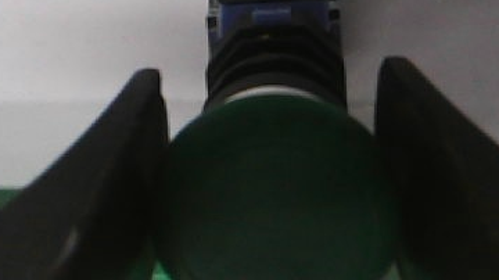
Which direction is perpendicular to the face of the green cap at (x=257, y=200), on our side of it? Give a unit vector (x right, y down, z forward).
[0.02, 0.26, -0.97]
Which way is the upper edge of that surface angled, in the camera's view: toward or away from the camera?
toward
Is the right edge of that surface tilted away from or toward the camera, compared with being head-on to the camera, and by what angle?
2° away
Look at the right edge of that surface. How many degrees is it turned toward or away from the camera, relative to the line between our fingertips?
3° away
